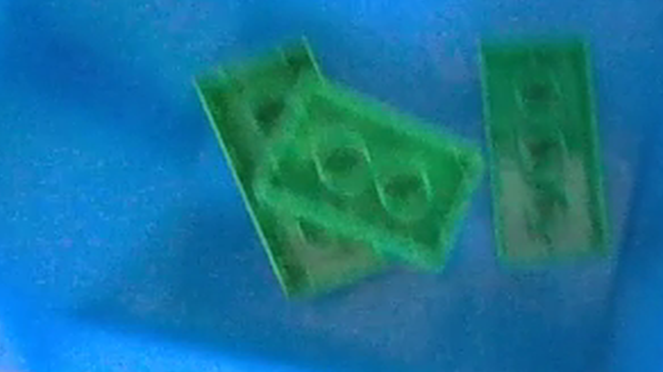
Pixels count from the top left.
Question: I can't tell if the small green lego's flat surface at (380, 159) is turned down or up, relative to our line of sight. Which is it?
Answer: Up

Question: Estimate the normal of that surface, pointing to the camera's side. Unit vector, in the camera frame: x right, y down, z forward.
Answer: x=-0.03, y=-0.19, z=-0.98

